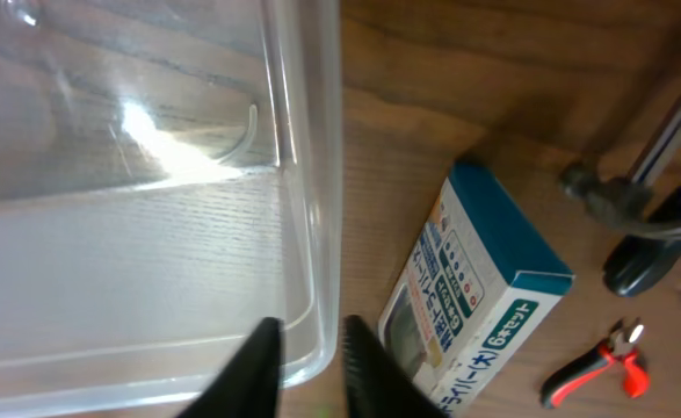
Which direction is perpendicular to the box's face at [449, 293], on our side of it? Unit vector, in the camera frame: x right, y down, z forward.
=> (-0.97, -0.15, -0.20)
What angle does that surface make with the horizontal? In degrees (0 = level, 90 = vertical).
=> 87 degrees
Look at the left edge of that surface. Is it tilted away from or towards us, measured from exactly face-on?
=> away
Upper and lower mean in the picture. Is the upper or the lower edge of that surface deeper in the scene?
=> upper
